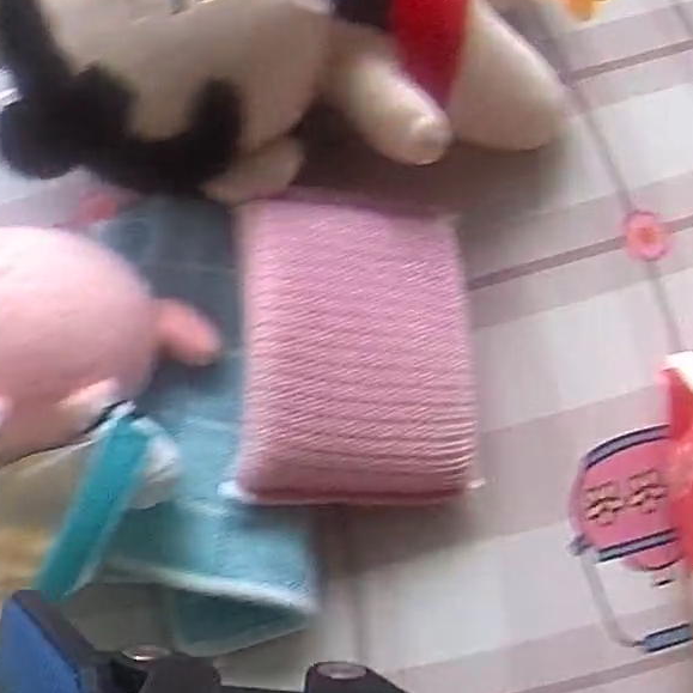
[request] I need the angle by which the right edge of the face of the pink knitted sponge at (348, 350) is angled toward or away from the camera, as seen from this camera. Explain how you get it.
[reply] Normal (right, down, forward): x=0.36, y=-0.28, z=-0.89
Result: Away by 22 degrees
